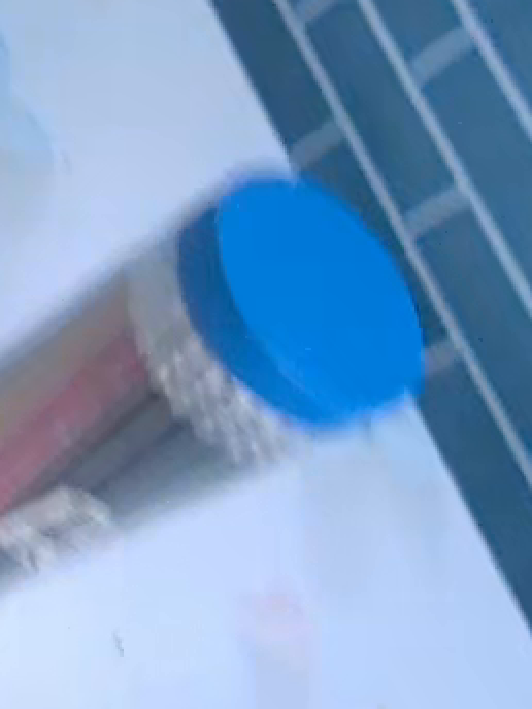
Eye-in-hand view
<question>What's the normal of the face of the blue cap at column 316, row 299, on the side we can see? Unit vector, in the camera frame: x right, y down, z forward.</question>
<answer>(0.68, -0.36, -0.64)</answer>
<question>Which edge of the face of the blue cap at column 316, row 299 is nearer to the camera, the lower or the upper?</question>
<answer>lower</answer>
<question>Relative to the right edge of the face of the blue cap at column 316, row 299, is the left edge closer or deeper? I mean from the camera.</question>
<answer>closer</answer>
